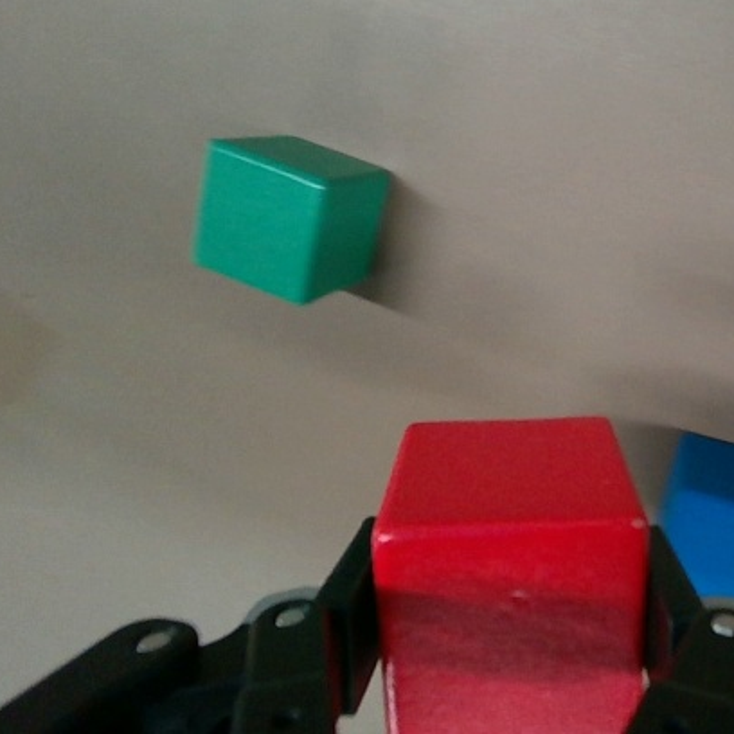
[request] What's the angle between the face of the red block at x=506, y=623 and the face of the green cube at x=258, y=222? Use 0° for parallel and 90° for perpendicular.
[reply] 14 deg
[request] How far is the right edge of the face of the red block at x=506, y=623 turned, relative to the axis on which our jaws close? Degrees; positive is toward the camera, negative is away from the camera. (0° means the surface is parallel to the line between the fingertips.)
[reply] -3
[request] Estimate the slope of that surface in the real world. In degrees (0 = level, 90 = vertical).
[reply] 15 deg
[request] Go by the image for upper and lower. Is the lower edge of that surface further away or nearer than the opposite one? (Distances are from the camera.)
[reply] further away
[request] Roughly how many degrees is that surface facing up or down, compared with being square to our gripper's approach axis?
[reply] 6 deg down
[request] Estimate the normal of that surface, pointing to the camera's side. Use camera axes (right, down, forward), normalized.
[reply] [-0.21, 0.30, -0.93]
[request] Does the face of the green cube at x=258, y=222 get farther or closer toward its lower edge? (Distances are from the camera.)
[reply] farther
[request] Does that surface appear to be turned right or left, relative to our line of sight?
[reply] left
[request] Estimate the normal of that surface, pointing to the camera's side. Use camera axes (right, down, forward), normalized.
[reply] [-0.43, 0.34, -0.84]
